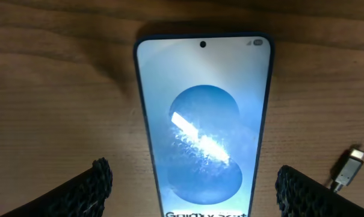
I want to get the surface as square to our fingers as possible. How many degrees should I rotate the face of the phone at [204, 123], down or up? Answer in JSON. {"turn": "none", "degrees": 0}
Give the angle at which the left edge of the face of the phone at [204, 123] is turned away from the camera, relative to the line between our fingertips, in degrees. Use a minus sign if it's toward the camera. 0
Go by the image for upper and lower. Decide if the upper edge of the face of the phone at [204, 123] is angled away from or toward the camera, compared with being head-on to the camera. Toward.
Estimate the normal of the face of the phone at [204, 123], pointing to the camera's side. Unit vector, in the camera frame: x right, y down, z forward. x=-0.06, y=0.44, z=-0.90
